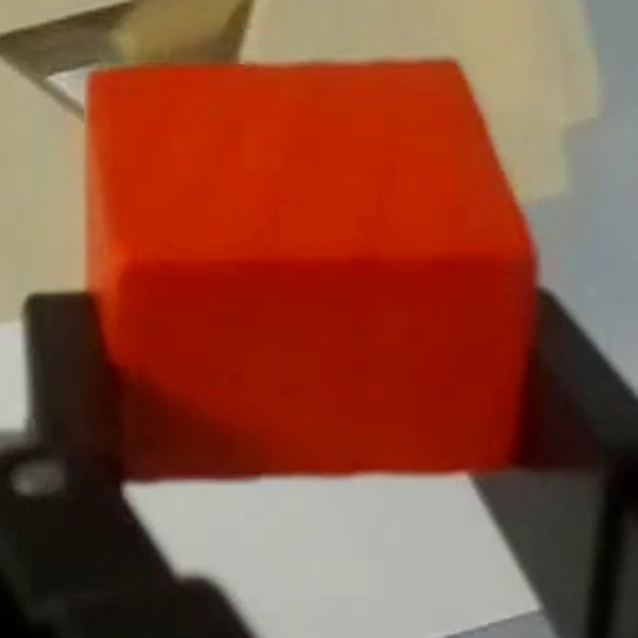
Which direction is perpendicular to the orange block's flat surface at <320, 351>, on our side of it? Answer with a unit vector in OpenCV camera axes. [0.15, 0.43, -0.89]
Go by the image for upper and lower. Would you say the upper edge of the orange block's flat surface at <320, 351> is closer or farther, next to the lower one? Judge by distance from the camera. Closer.
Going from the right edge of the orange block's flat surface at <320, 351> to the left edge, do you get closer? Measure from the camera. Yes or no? Yes.
